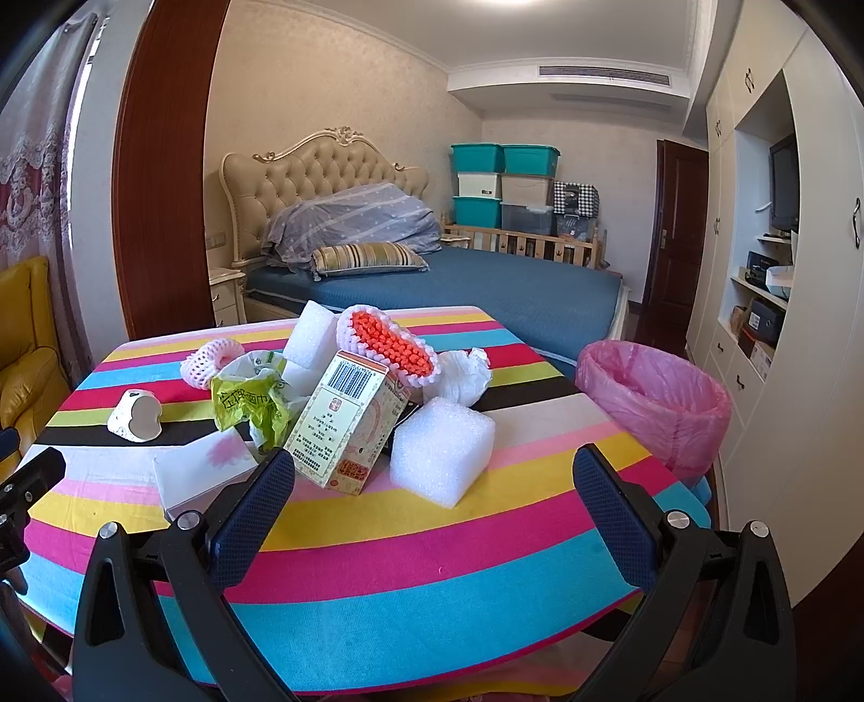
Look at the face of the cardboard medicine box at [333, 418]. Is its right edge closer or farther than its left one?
closer
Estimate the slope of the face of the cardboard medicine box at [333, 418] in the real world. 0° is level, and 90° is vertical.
38 degrees
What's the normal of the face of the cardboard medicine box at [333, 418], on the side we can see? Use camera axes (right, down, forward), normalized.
[-0.28, -0.48, -0.83]
